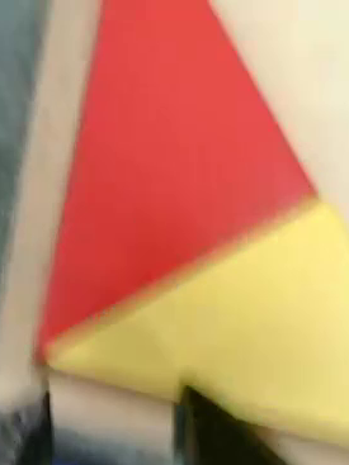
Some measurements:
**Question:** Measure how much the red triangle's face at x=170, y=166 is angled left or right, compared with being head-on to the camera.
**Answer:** 0 degrees

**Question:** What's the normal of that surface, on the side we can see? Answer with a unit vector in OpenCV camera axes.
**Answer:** (0.01, 0.18, -0.98)

